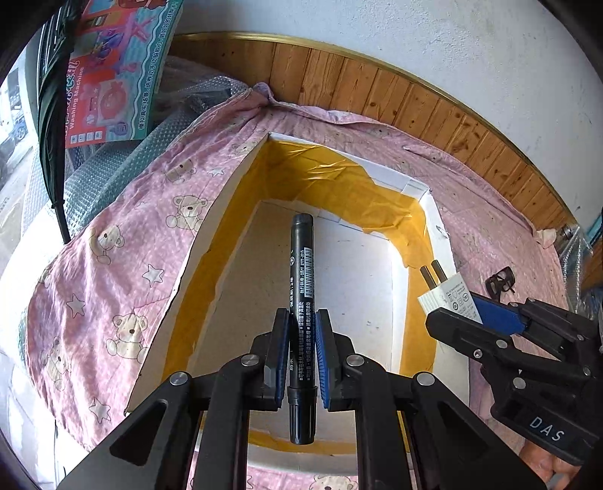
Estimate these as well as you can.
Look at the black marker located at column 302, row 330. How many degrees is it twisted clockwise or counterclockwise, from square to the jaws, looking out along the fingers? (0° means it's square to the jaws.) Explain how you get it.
Ends: upper column 304, row 213; lower column 300, row 444
Axis, lower to upper (right, down, forward): x=0.01, y=-0.95, z=0.31
Fingers: x=-0.01, y=-0.22, z=0.98
Result: Clockwise by 1°.
